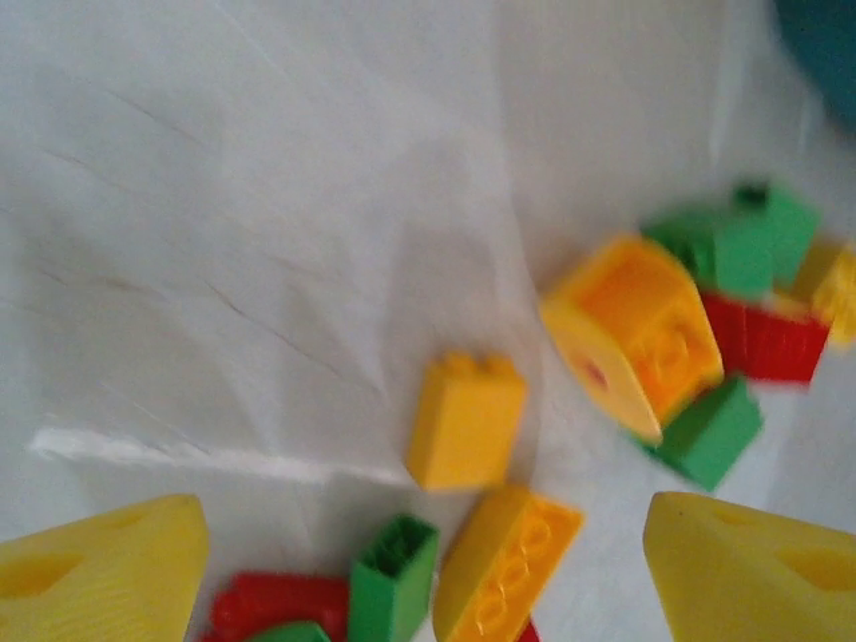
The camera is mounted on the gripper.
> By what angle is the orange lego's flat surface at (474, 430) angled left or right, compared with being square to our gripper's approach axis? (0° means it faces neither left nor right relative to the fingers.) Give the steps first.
Normal (right, down, forward): x=0.44, y=0.29, z=-0.85
Fingers: x=-0.02, y=-0.44, z=0.90
Result: right by 26 deg
